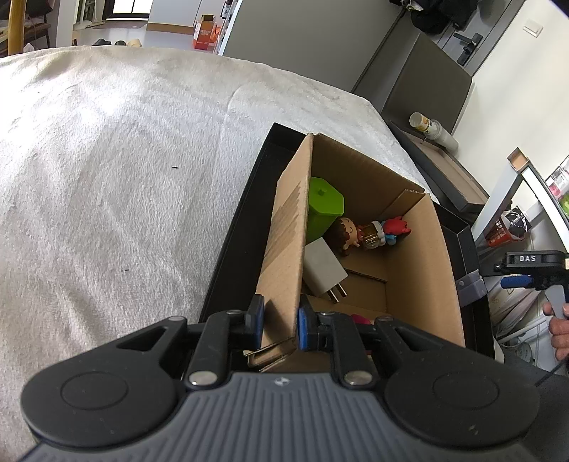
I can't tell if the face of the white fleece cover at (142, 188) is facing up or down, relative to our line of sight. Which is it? up
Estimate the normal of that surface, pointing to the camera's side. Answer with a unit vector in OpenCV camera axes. [0.38, -0.59, -0.71]
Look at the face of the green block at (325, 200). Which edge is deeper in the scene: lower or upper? upper
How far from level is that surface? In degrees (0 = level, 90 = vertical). 3°
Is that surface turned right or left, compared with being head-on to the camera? right
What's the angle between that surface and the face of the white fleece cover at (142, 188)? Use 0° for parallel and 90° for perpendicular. 3°
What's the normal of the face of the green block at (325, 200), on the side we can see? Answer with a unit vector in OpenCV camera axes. [0.37, -0.56, -0.75]
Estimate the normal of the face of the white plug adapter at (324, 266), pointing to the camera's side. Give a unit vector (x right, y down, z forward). [0.32, -0.43, -0.84]
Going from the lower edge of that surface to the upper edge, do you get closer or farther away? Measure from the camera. farther away
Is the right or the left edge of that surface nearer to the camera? left
